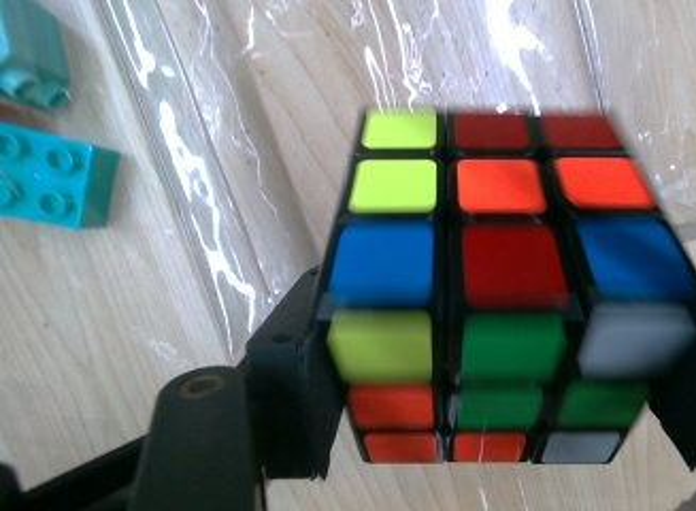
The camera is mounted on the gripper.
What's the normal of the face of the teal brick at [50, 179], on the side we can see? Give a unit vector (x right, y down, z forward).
(0.01, 0.18, -0.98)
